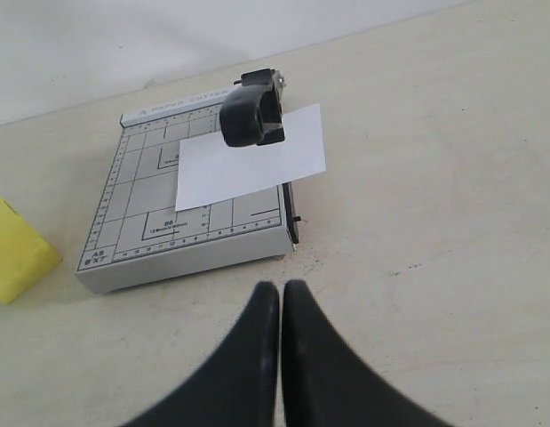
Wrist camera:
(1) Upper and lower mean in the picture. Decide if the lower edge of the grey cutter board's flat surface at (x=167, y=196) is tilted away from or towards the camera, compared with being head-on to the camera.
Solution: towards
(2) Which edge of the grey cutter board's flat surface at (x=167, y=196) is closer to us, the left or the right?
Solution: right
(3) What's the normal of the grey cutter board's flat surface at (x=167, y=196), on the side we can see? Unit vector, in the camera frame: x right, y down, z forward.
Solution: x=-0.26, y=-0.66, z=-0.70
